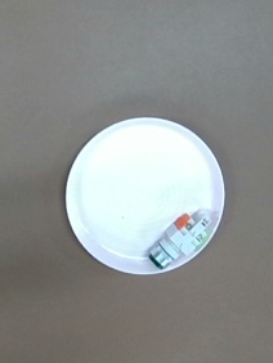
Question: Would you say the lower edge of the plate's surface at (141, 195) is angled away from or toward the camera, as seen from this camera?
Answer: Away from the camera.

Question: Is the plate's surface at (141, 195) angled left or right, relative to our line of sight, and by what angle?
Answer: 6 degrees right.

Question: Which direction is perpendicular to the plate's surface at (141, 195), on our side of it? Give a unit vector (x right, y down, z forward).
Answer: x=0.09, y=0.14, z=-0.99

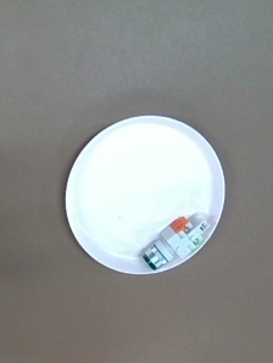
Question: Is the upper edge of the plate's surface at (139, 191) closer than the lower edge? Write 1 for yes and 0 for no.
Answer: 1

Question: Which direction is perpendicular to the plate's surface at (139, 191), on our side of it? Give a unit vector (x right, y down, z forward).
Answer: x=0.18, y=0.17, z=-0.97

